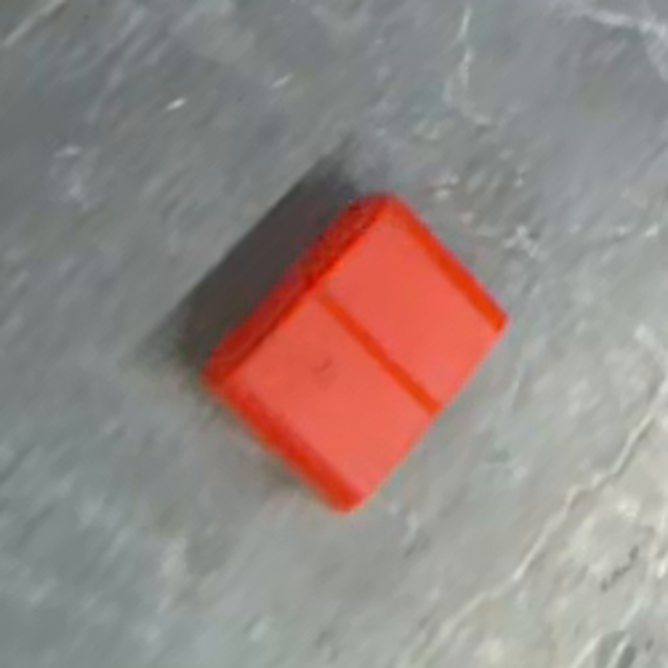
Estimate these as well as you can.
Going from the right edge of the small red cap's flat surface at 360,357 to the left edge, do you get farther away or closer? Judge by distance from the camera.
Closer
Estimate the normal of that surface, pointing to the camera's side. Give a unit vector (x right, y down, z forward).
[0.36, 0.13, -0.93]
